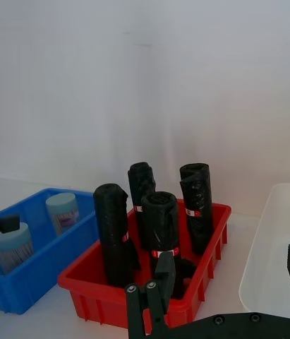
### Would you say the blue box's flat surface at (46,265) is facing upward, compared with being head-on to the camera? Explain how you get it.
Normal (right, down, forward): [0.87, 0.15, -0.47]
Result: no

